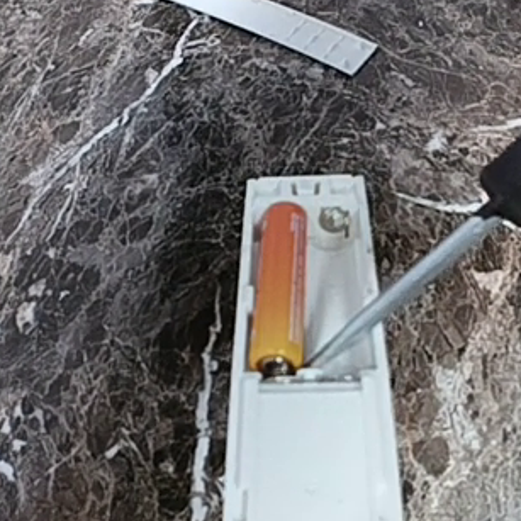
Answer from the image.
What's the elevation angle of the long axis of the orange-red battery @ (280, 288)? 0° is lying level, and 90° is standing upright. 19°
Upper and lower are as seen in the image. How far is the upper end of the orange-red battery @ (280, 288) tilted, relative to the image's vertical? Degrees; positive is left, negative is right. -2
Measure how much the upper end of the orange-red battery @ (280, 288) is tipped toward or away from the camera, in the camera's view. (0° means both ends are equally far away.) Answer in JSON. {"direction": "away", "degrees": 42}
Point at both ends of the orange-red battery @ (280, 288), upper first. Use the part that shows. (283, 202) and (277, 374)
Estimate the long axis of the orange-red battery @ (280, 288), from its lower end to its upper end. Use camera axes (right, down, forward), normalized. [0.05, -0.72, 0.69]
